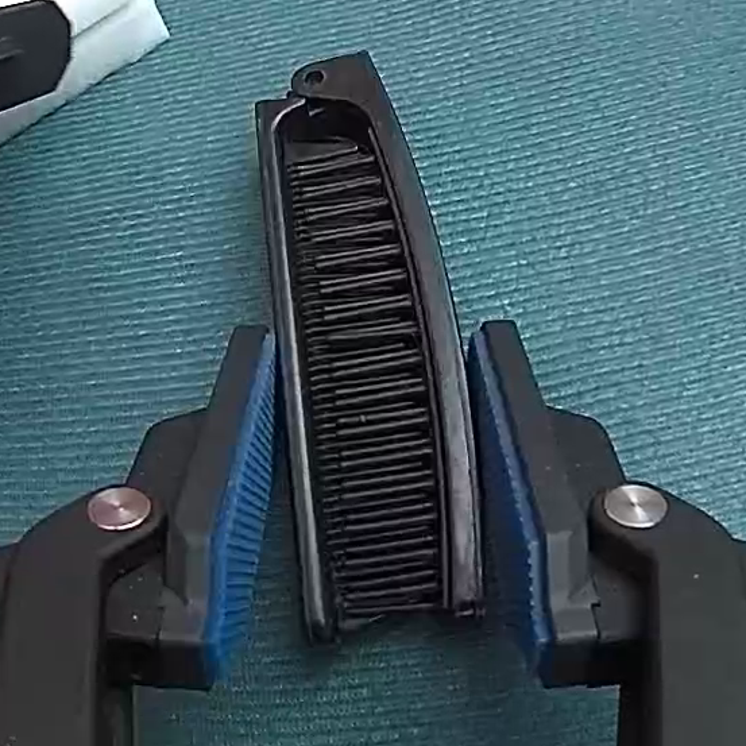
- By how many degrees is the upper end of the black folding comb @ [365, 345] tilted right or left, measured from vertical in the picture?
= 7° left.
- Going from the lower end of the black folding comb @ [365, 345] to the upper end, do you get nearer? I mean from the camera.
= No.
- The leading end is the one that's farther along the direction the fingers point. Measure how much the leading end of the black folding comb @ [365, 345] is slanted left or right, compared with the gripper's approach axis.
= 7° left.
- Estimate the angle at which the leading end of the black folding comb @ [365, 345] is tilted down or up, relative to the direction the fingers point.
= 34° up.
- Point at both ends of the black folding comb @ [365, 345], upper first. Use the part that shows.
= [331, 56] and [400, 631]
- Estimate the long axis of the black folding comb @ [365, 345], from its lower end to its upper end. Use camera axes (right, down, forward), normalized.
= x=-0.11, y=-0.90, z=0.42
